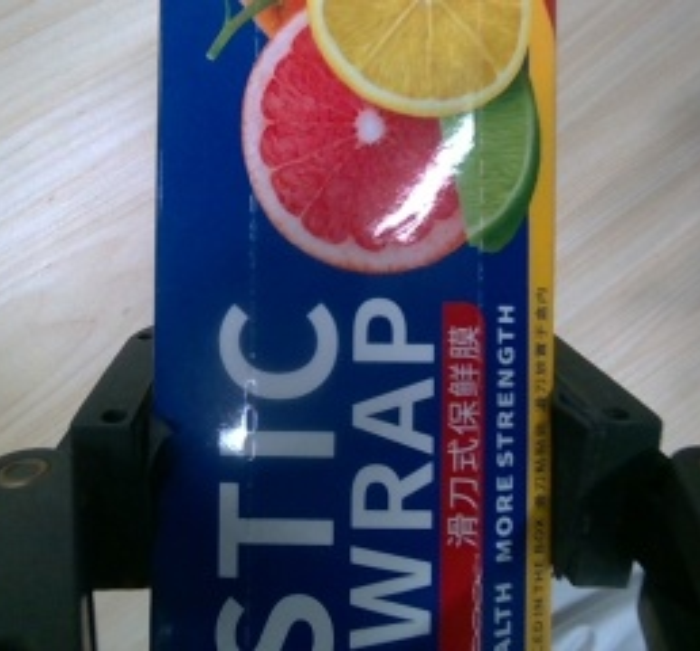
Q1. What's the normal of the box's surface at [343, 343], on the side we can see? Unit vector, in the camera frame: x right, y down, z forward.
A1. x=0.14, y=-0.01, z=-0.99

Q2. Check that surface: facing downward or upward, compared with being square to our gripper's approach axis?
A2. upward

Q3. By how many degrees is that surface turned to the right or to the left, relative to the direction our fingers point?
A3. 1 degree to the right

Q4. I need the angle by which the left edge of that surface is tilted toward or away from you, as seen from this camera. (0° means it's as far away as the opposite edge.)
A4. 7 degrees toward me

